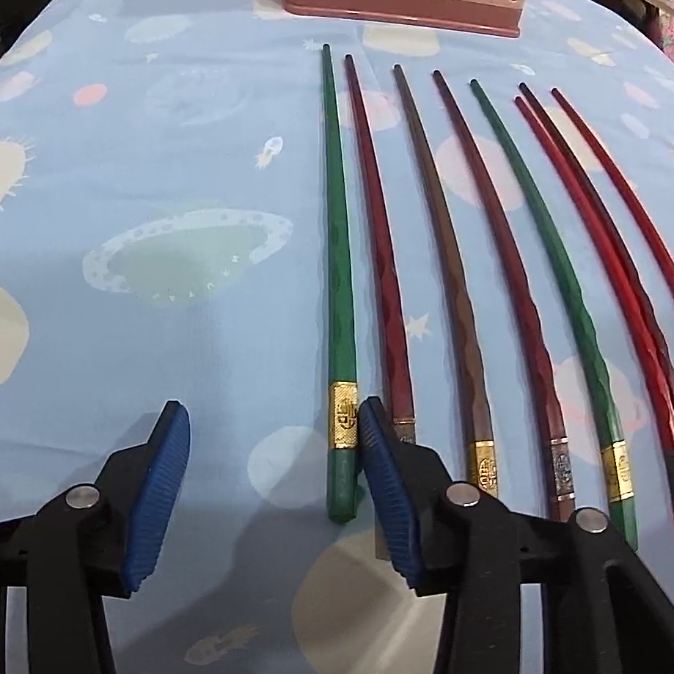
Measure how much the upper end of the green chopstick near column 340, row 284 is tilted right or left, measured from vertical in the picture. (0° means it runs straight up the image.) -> 2 deg left.
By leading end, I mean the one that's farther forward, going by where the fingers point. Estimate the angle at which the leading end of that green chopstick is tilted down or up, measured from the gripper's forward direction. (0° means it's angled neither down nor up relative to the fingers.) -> 42 deg up.
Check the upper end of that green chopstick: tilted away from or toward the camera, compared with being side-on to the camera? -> Away.
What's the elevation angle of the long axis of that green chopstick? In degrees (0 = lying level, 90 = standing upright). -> 1 deg.
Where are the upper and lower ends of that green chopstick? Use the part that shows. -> column 324, row 45 and column 341, row 523
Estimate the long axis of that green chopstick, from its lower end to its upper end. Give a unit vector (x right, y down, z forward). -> [-0.02, -0.89, 0.45]
